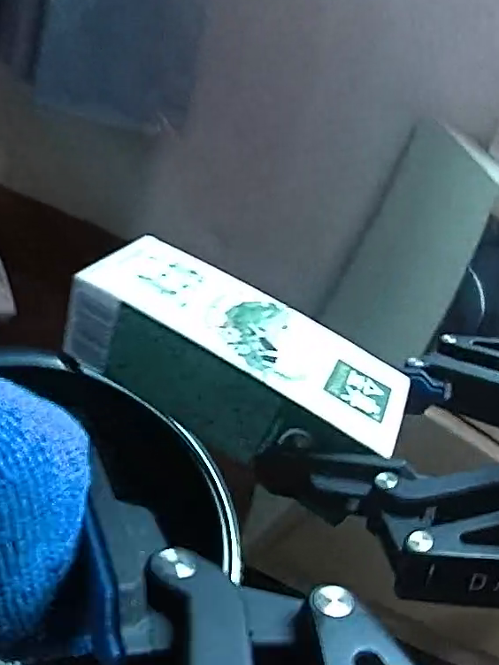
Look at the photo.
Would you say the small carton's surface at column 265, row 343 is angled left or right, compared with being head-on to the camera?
right
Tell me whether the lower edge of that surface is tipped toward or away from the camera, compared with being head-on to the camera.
toward
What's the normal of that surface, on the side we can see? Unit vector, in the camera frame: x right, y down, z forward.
(0.35, -0.79, -0.51)
